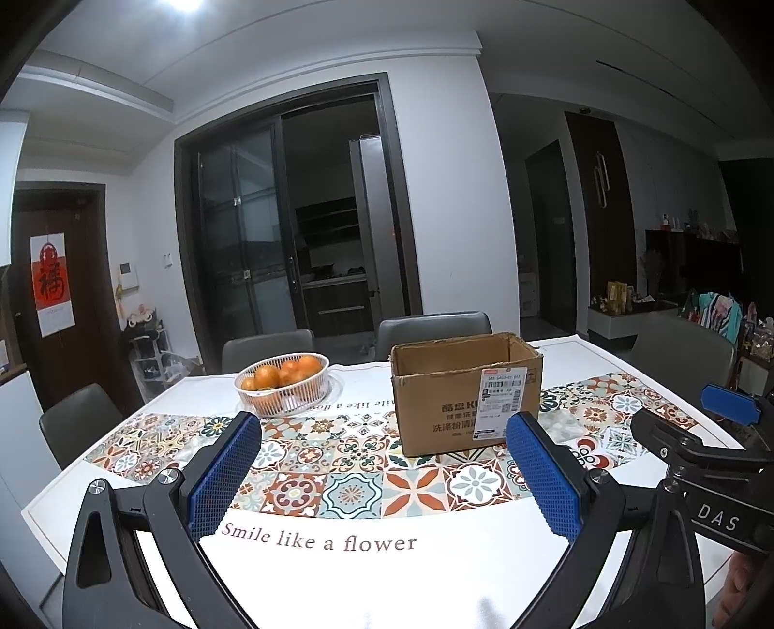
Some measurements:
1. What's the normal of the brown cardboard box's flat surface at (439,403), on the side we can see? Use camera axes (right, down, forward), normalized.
[-0.03, 0.22, -0.97]
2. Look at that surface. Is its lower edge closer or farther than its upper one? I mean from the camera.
farther
